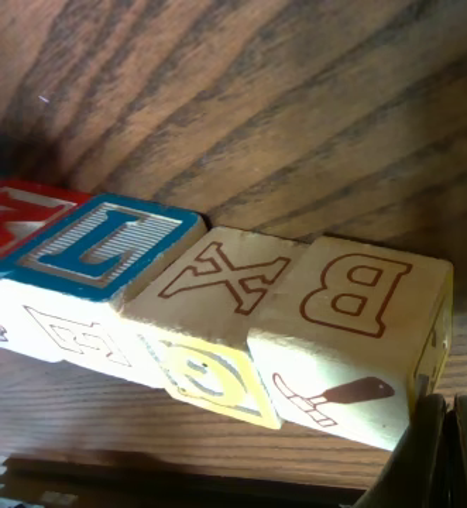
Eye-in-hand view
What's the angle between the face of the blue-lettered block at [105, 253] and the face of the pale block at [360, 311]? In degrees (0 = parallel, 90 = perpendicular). 1 degree.
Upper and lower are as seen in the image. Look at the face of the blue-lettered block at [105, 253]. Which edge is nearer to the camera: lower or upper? The lower edge.
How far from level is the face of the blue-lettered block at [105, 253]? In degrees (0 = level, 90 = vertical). 88 degrees.
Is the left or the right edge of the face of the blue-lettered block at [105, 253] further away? The left edge.
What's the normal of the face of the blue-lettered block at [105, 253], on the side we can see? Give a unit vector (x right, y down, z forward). x=-0.27, y=-0.72, z=-0.64
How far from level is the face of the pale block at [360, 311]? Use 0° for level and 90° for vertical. 89 degrees.
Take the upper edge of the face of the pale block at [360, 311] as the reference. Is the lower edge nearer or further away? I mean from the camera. Nearer.
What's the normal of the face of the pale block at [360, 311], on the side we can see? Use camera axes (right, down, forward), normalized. x=-0.25, y=-0.73, z=-0.63
